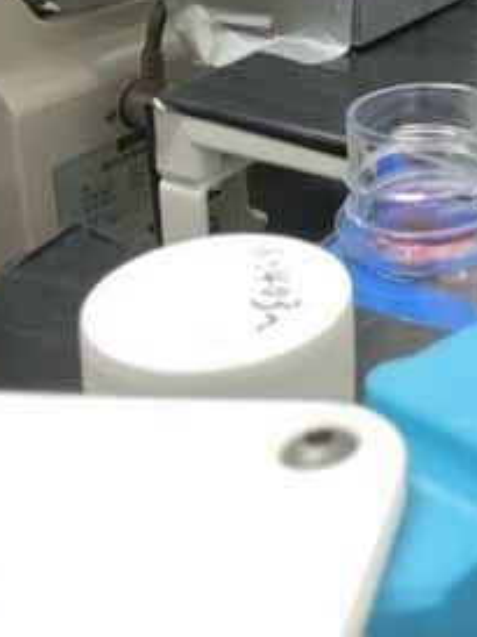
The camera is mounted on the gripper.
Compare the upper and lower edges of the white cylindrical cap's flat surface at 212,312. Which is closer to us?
Lower.
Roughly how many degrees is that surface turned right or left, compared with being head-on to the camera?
Left by 6 deg.
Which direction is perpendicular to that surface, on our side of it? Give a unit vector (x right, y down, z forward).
[-0.05, -0.82, -0.57]
